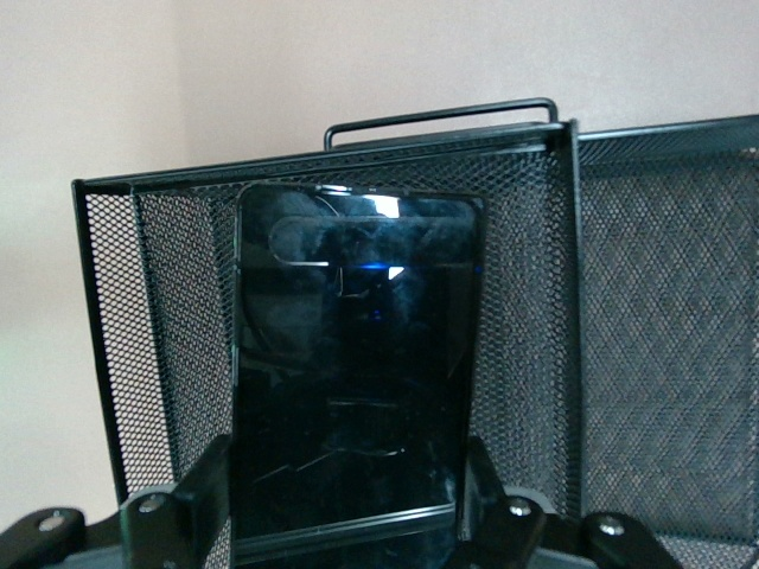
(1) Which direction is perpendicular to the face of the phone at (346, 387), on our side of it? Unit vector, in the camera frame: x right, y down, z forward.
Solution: x=0.04, y=0.09, z=-0.99
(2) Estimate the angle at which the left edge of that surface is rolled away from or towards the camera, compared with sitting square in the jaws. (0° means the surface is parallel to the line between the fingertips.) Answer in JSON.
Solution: {"direction": "towards", "degrees": 2}
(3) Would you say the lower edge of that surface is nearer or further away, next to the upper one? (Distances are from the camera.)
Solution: Further away.
